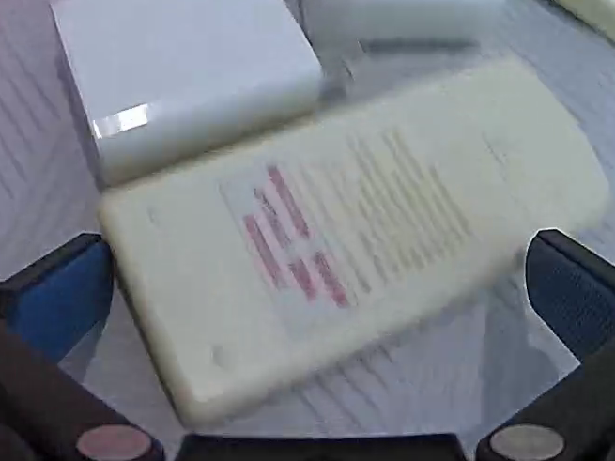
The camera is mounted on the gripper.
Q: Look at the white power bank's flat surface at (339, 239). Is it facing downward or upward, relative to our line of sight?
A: up
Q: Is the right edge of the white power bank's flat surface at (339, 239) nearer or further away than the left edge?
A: further away
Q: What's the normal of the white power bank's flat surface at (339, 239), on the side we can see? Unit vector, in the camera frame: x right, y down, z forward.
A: x=0.16, y=-0.36, z=-0.92
